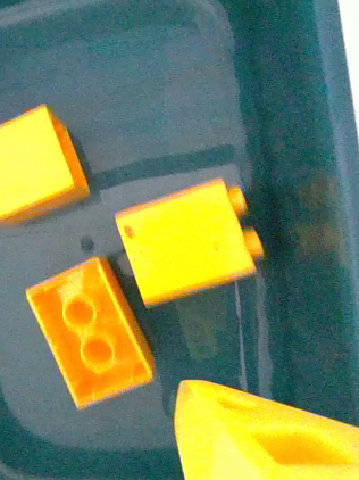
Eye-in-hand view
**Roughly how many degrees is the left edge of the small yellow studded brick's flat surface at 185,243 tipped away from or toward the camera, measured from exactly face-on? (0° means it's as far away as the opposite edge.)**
toward by 2 deg

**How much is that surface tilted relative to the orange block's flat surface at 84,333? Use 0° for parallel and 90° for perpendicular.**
4 deg

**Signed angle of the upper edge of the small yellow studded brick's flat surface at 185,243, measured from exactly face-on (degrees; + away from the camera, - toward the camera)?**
0

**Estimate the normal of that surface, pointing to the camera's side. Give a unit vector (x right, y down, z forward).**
x=0.02, y=0.00, z=-1.00

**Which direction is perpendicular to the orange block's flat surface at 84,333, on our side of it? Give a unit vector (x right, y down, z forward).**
x=0.05, y=0.06, z=-1.00

